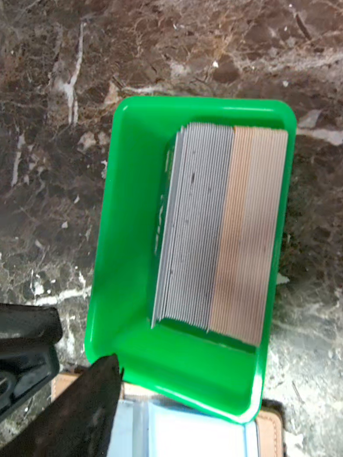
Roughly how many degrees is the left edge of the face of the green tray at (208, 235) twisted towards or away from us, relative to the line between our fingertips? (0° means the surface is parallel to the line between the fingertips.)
19 degrees away
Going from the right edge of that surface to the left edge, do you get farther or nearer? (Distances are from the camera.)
farther
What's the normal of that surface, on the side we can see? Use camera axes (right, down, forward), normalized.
(-0.53, 0.02, -0.85)
